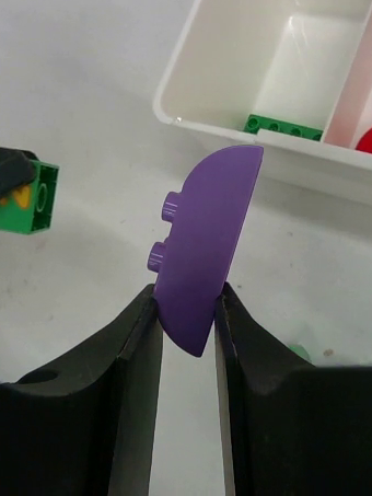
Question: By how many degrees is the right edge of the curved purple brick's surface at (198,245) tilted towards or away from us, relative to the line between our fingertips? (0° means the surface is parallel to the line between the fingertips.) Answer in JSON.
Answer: {"direction": "towards", "degrees": 5}

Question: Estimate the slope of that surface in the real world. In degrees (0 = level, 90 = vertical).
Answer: 26 deg

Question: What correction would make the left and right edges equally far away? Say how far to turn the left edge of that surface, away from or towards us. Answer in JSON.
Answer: {"turn": "towards", "degrees": 6}

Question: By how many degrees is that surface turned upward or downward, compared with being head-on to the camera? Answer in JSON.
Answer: {"direction": "down", "degrees": 7}

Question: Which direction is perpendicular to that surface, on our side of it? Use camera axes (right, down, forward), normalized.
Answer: (-0.13, 0.13, -0.98)

